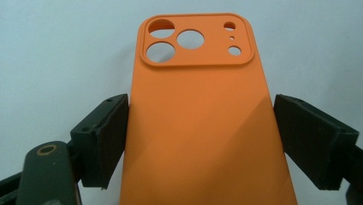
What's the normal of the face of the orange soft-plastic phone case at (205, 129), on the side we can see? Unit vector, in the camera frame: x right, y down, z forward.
[-0.01, -0.38, -0.93]

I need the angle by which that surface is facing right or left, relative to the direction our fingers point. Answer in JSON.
{"direction": "left", "degrees": 1}

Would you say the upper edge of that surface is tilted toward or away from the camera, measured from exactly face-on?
away

